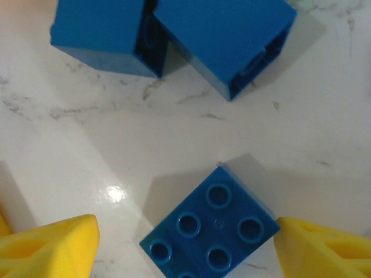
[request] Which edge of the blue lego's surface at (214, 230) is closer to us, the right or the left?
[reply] The right edge
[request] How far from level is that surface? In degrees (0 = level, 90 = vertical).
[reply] 1 deg
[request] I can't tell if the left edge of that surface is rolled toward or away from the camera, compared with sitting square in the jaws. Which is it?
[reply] Away from the camera
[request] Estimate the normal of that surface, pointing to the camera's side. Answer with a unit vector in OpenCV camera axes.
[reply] (-0.25, -0.04, -0.97)
